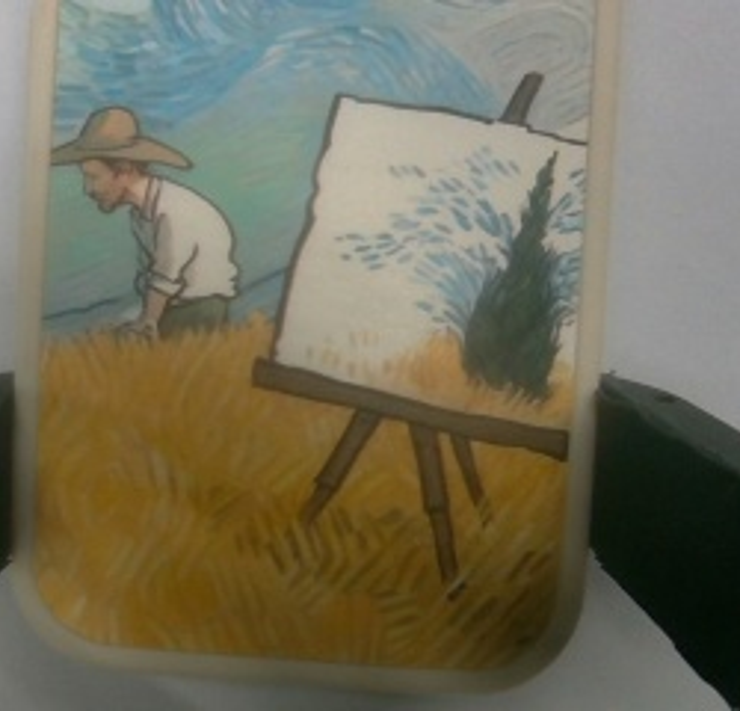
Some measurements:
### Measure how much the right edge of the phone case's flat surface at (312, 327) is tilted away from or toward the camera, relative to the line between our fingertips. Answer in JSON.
{"direction": "toward", "degrees": 1}

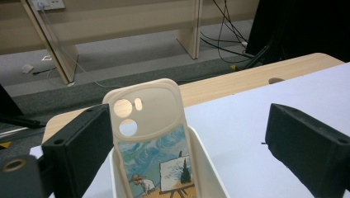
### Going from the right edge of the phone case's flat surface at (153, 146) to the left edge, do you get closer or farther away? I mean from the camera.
closer

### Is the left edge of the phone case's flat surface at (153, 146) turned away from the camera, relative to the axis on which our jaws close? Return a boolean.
false

